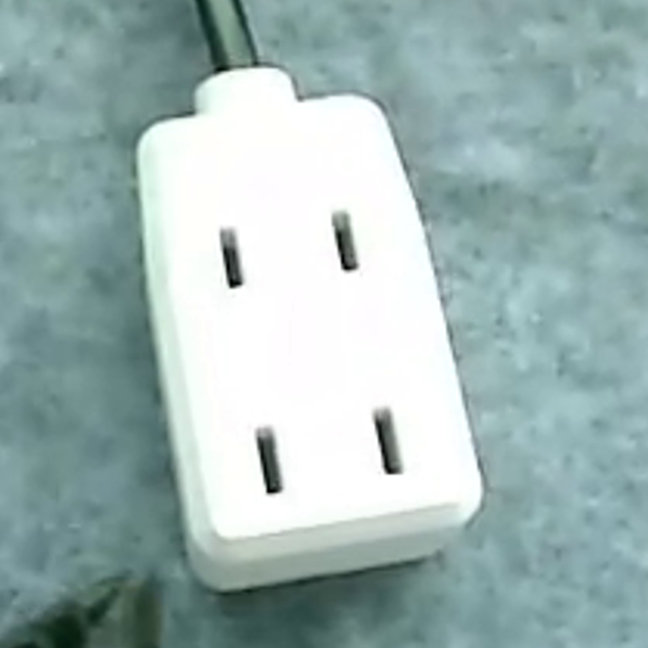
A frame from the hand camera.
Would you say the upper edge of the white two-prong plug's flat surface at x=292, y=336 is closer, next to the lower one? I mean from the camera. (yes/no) no
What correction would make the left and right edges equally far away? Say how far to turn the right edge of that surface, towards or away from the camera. turn it towards the camera by 4 deg
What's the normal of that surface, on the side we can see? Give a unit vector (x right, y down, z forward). x=0.08, y=-0.34, z=-0.94
